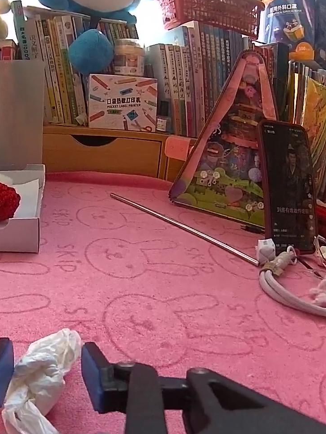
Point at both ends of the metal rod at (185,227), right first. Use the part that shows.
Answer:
(258,264) and (109,194)
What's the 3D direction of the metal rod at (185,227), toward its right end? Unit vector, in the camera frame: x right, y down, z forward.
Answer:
[0.75, 0.33, -0.57]
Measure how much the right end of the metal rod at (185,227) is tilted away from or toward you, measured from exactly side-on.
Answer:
33° toward me
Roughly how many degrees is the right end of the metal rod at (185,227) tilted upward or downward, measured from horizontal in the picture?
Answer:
25° downward
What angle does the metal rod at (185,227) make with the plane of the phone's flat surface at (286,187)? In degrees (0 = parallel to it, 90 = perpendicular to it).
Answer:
38°
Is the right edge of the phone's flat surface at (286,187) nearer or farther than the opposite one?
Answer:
Farther
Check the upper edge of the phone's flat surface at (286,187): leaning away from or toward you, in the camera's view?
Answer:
Away from me
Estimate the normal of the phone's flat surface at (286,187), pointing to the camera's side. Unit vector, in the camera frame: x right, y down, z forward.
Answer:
[0.10, -0.11, -0.99]
